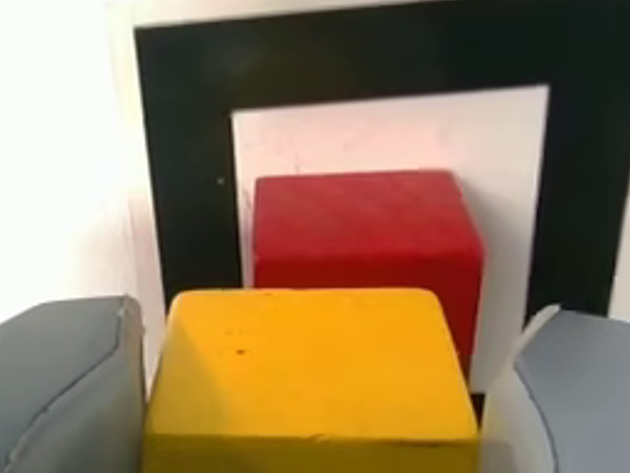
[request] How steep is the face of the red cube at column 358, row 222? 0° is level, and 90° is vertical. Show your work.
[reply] Normal (right, down, forward): [0.01, -0.91, -0.41]
Up: [0.06, 0.40, -0.91]
Result: 89°
